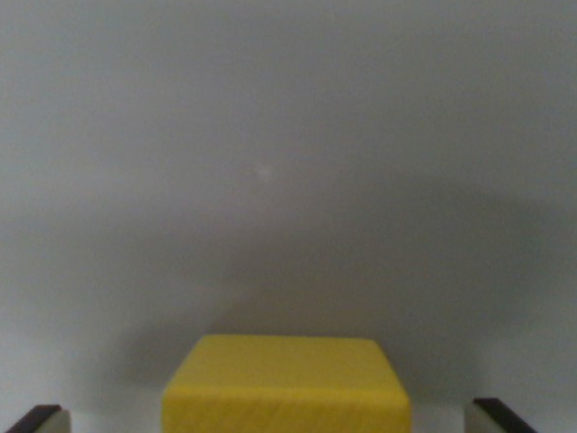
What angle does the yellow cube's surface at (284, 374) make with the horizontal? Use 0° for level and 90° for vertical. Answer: 87 degrees
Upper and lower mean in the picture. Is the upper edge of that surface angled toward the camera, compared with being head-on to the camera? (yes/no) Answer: no
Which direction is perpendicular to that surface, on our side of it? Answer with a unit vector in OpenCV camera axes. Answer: (0.04, -1.00, -0.08)
